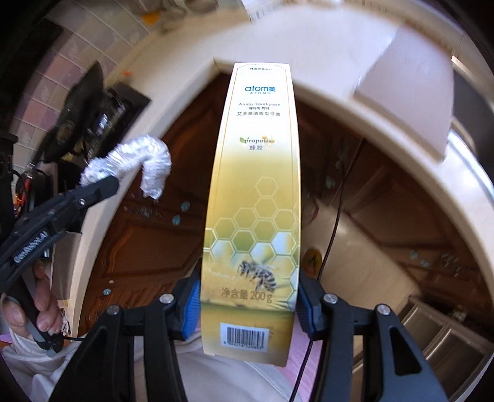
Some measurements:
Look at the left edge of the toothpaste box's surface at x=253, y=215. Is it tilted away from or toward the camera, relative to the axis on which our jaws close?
Away.
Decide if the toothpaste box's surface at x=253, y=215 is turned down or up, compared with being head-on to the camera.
Up.
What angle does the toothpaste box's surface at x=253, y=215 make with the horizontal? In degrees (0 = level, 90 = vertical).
12°.
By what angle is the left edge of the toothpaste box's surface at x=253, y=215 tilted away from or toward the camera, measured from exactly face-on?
7° away.
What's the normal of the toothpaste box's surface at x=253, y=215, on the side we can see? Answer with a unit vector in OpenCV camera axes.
x=-0.15, y=-0.31, z=-0.94
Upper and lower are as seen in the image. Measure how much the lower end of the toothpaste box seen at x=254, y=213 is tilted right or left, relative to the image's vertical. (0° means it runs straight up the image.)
3° left.
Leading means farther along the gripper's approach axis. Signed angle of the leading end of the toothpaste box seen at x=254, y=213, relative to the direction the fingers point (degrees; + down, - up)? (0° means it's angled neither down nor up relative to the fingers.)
-61
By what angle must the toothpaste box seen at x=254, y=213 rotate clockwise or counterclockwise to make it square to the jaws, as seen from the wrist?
Turn it 4° counterclockwise.
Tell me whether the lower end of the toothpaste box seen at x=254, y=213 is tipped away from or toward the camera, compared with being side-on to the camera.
Toward.
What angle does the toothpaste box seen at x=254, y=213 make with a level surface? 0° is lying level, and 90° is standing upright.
6°.
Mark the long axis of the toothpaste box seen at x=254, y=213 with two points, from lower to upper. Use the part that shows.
x=244, y=365 and x=261, y=61
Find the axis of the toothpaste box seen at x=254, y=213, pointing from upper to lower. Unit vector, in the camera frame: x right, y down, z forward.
x=-0.06, y=0.95, z=-0.30
